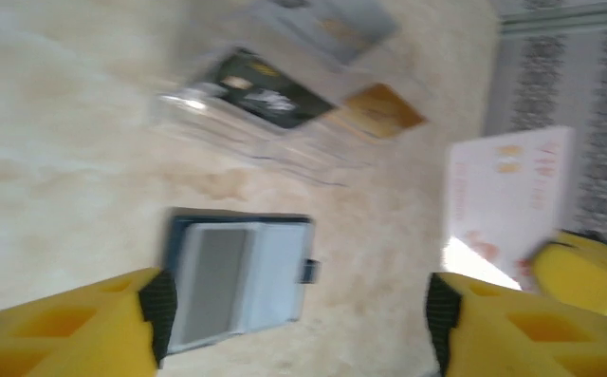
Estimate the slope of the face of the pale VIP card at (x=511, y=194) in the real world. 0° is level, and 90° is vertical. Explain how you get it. Normal (right, down, forward): [-0.15, 0.43, -0.89]
Up: [0.74, 0.17, -0.65]
Result: 57 deg.
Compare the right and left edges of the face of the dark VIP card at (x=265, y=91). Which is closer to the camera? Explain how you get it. Normal (right, down, forward): [0.14, 0.92, -0.37]
Result: Left.
